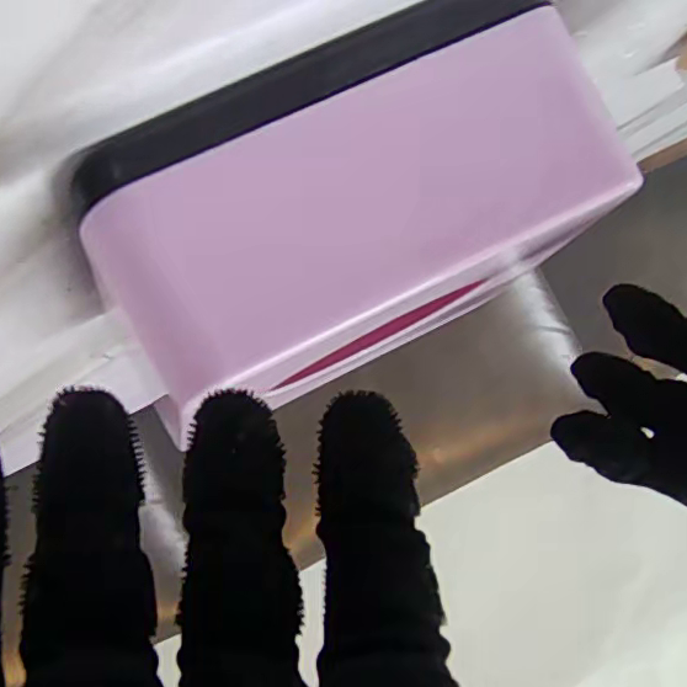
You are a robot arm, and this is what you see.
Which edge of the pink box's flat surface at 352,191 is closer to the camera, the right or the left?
left
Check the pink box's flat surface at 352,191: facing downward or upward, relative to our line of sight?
up
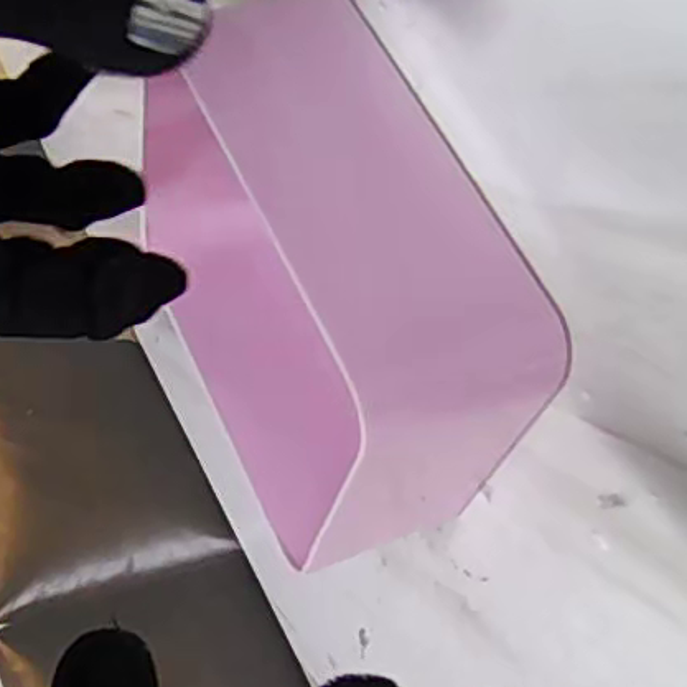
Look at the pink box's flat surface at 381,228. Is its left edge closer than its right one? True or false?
true
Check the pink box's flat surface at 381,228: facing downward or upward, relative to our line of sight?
up
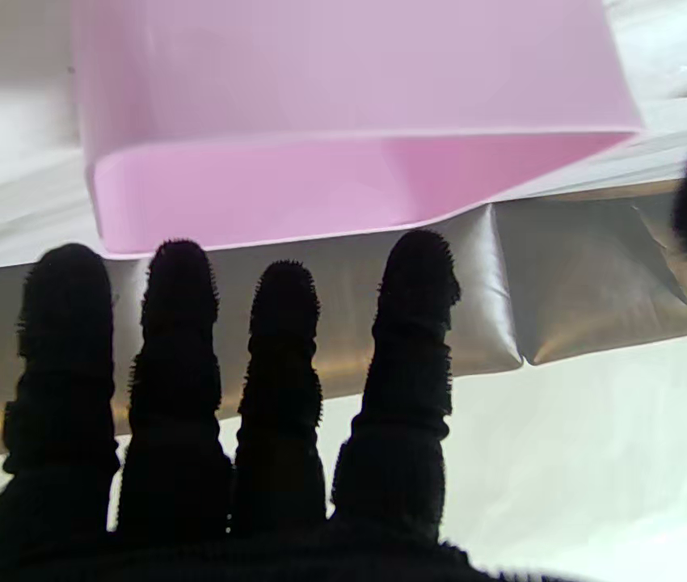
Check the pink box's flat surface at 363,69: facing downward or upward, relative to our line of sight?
up
